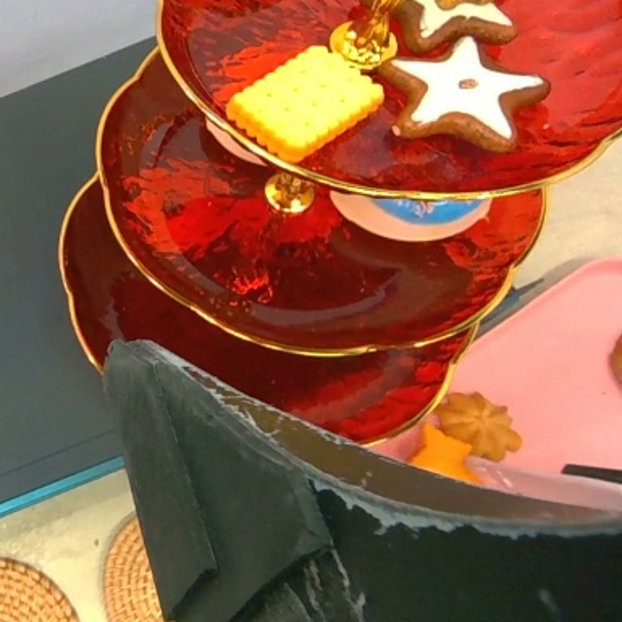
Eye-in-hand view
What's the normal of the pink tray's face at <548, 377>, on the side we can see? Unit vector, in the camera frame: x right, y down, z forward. (0.25, -0.35, -0.90)
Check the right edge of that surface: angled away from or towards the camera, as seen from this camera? Away from the camera.
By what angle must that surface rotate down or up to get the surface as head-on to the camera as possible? Turn it down by 19 deg.
